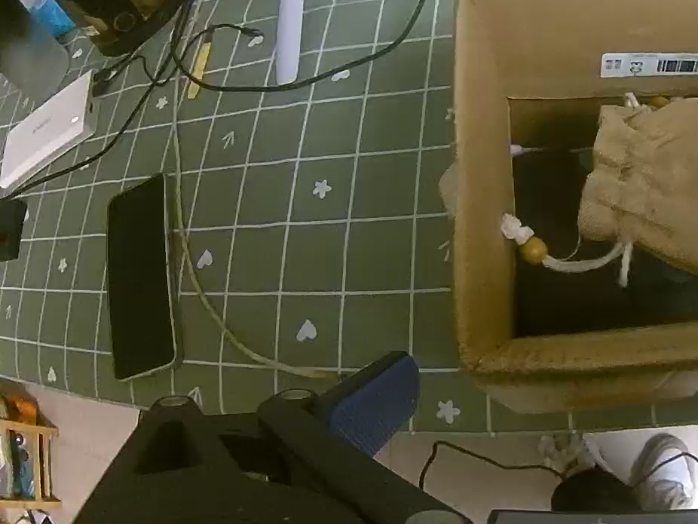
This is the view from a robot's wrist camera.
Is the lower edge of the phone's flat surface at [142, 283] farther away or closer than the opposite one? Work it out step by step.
Normal (right, down, forward): x=-0.40, y=-0.26, z=-0.88
Result: closer
